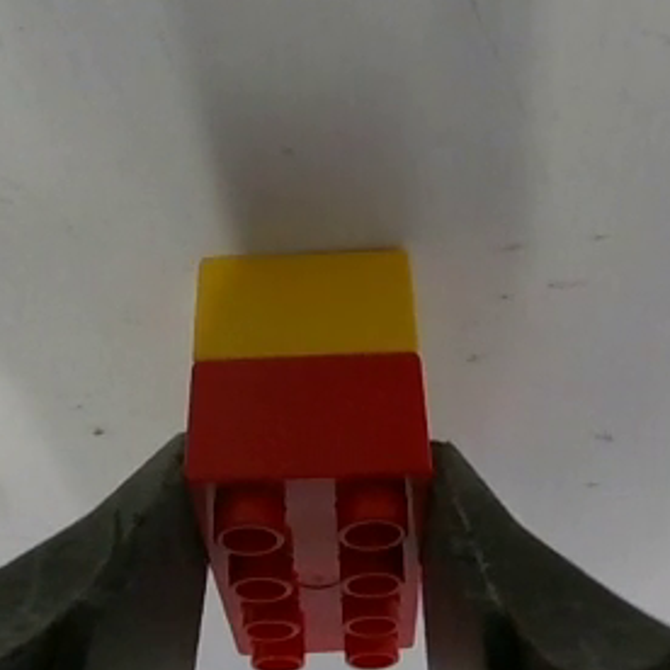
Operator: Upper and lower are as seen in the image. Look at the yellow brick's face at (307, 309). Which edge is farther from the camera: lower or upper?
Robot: Upper
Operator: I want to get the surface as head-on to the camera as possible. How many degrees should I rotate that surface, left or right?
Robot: Turn it 5° right
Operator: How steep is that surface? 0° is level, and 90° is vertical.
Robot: 87°
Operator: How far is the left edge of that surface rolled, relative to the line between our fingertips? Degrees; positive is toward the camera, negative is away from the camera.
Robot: -1
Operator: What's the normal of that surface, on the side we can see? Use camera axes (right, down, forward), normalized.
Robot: [-0.04, -0.65, -0.76]
